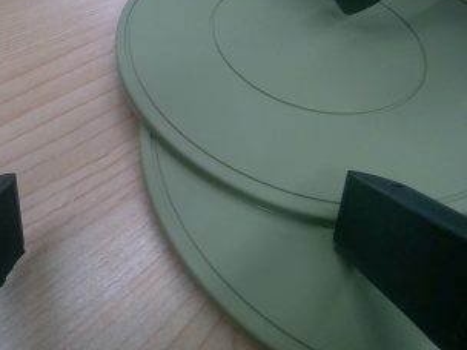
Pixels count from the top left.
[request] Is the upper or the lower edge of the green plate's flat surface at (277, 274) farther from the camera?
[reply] The upper edge.
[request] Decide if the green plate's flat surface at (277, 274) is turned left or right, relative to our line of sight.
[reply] Right.
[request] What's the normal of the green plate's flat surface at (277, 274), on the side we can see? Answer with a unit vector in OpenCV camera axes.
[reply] [0.24, -0.46, -0.86]
